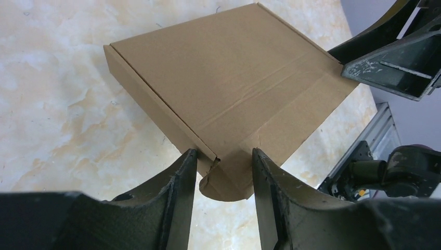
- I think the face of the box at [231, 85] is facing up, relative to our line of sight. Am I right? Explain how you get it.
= Normal (right, down, forward): x=0.24, y=-0.55, z=-0.80
Result: yes
